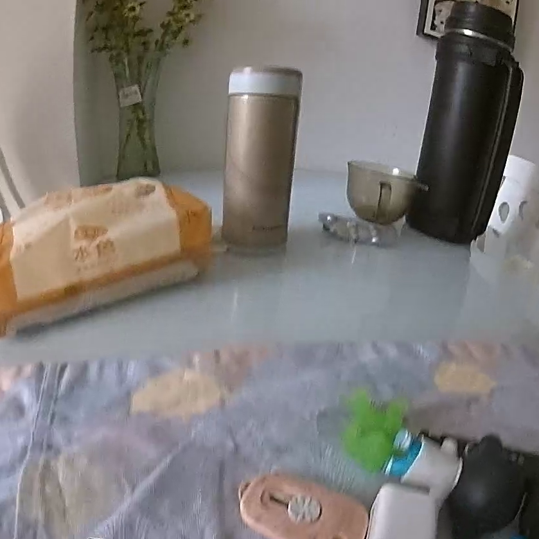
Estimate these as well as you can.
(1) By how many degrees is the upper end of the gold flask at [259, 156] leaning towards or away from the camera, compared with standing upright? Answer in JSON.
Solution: {"direction": "away", "degrees": 1}
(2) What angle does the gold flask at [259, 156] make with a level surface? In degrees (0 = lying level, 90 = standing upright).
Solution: 89 degrees
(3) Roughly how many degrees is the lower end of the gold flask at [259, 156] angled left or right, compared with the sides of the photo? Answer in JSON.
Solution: {"direction": "left", "degrees": 3}
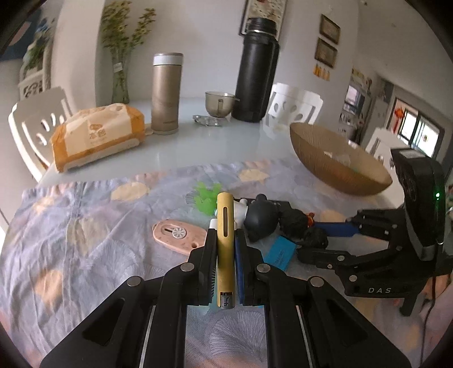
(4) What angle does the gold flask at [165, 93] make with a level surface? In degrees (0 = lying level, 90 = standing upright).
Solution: 88 degrees
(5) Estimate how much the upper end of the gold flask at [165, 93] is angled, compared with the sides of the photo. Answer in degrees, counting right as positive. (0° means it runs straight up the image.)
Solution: 2
